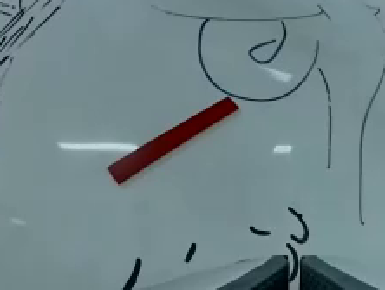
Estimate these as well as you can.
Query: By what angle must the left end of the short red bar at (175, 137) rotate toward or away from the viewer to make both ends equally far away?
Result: Turn it away from the viewer by 20 degrees.
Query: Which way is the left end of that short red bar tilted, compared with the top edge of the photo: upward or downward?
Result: Down.
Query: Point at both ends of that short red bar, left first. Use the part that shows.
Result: (112, 176) and (234, 101)
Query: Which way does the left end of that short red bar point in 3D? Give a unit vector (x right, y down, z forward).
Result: x=-0.78, y=0.51, z=-0.36
